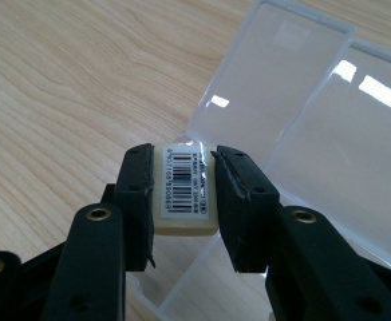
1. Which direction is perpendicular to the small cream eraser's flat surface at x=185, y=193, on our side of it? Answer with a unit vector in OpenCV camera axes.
[0.15, -0.44, -0.88]
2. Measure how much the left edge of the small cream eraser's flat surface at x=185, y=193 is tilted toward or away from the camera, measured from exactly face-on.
toward the camera by 8 degrees
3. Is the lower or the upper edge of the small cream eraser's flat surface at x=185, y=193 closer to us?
the lower edge
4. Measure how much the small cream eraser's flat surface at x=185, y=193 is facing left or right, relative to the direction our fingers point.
right by 3 degrees
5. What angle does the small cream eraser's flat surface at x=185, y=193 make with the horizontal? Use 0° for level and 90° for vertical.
7 degrees
